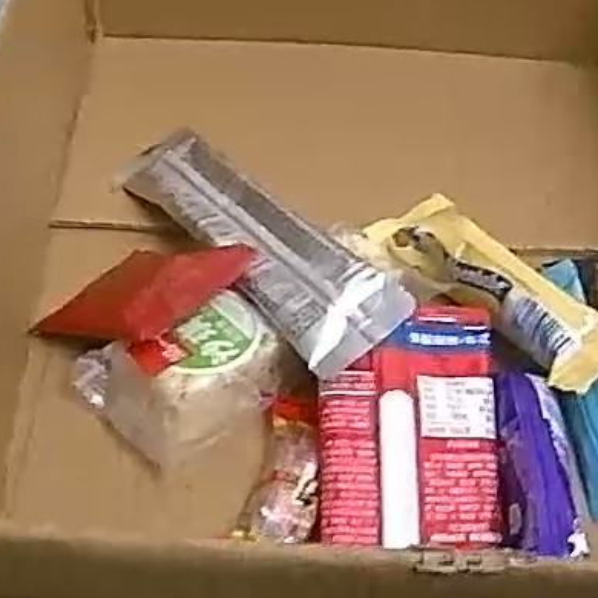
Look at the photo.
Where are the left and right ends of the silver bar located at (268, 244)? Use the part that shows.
(149, 145) and (384, 346)
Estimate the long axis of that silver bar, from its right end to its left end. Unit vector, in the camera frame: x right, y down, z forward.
[-0.55, -0.49, 0.67]
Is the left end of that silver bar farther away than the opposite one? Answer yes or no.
yes
